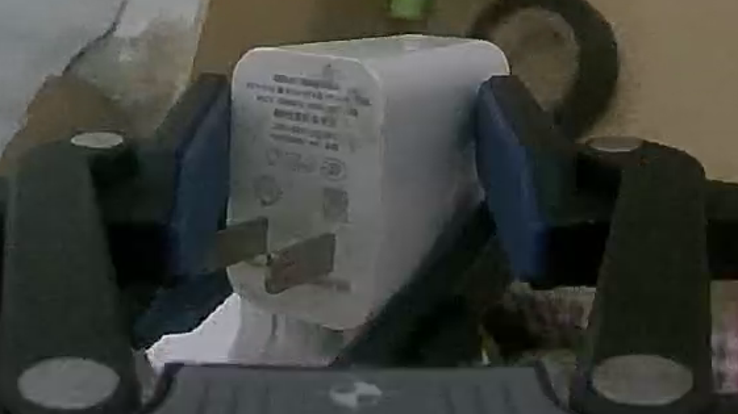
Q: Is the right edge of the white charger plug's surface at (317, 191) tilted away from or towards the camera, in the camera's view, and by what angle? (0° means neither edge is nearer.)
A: Towards by 23°.
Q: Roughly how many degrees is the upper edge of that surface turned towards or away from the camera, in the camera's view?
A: Towards by 8°.
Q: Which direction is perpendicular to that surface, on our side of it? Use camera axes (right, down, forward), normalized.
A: x=-0.33, y=0.15, z=-0.93
